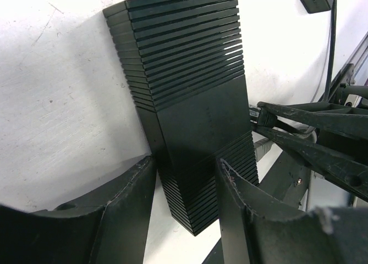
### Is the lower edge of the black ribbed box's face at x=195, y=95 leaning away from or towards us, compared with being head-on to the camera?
away

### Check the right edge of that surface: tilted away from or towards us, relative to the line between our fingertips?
away

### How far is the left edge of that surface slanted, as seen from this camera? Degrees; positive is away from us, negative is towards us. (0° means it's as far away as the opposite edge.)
-38

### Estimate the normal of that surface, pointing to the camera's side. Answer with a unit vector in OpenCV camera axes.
(0.58, 0.23, -0.78)

